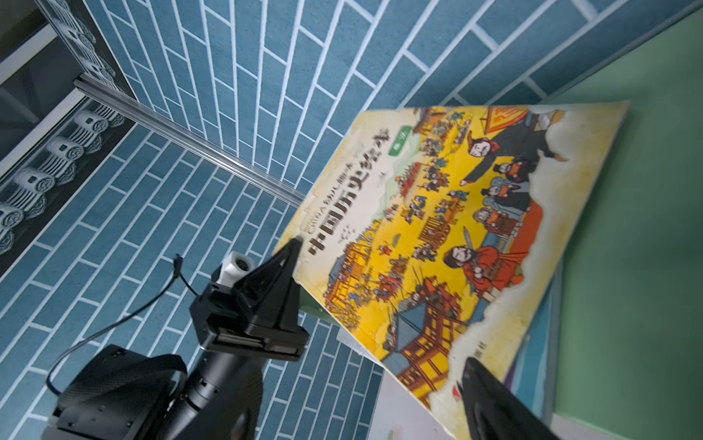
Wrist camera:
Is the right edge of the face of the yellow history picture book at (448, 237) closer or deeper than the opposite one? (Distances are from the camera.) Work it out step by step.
Normal (right, down, forward): [-0.56, -0.48, -0.67]
Result: closer
